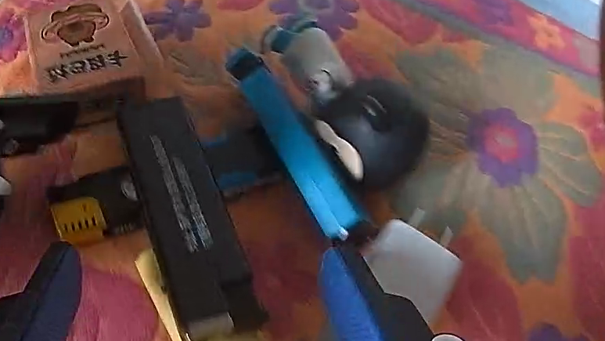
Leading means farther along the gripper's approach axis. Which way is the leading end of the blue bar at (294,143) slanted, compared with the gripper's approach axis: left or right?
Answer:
left
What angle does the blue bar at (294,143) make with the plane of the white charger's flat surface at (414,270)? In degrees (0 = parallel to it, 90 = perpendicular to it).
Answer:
2°
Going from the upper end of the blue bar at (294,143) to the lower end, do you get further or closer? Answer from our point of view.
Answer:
closer
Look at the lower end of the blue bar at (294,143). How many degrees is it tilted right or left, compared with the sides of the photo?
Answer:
right by 33°
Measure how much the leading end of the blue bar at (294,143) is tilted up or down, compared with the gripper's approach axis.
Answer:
up by 38°
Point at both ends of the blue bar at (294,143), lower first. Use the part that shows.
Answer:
(352,235) and (234,52)
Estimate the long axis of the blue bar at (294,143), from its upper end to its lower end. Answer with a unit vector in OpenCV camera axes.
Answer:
[0.49, 0.78, -0.39]
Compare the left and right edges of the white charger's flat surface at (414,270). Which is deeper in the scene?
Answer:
right
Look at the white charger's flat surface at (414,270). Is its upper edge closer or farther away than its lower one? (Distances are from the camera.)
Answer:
farther away
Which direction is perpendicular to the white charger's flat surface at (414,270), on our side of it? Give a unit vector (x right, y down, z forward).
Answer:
[0.21, -0.50, -0.84]
